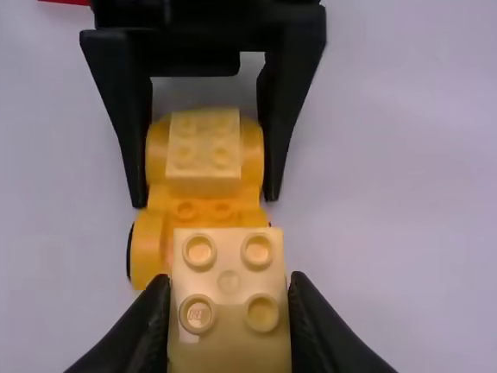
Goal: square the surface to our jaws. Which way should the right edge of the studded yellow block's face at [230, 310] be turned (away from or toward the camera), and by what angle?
turn it toward the camera by 1°

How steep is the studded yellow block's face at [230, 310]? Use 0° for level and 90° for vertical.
4°

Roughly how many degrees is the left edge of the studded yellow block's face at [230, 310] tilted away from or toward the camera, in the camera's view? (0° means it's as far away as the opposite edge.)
0°

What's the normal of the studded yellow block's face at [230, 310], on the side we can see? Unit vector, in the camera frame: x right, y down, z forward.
[0.05, -0.41, -0.91]

